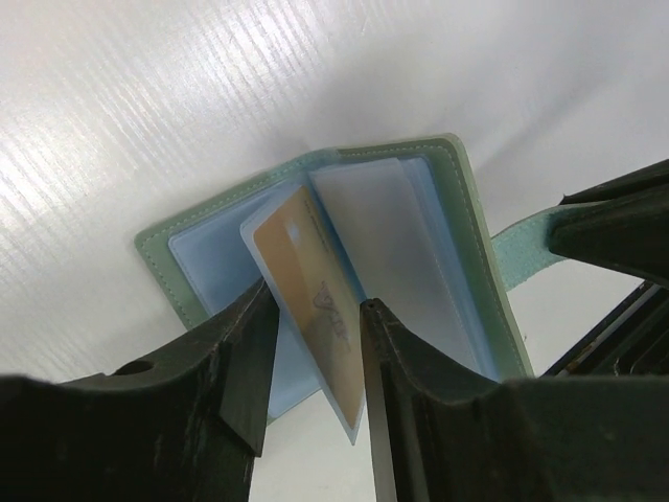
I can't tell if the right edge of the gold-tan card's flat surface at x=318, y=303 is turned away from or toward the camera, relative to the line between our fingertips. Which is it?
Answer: Away.
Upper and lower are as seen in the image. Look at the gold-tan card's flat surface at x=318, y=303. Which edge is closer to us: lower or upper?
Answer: Lower.
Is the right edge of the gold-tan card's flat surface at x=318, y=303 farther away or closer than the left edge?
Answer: Farther away.
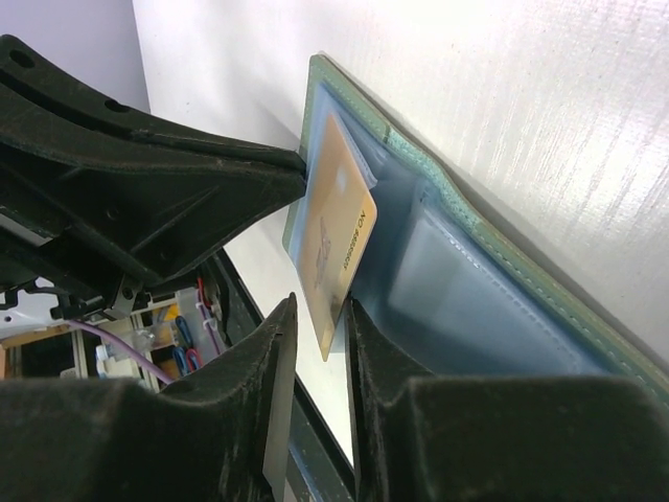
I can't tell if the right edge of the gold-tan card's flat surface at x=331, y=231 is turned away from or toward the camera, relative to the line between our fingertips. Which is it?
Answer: Toward.
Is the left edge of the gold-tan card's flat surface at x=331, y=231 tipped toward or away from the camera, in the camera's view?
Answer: Away.
